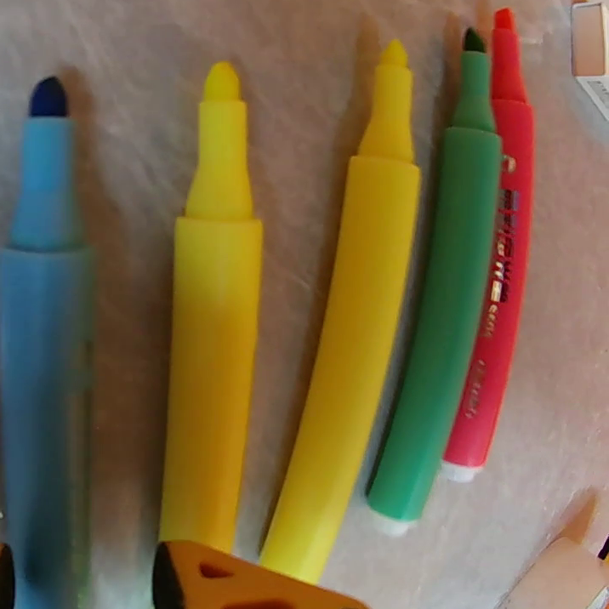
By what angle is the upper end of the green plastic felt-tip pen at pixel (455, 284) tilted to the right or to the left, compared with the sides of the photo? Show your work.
Ends: upper (476, 29); lower (380, 530)
Result: 11° right
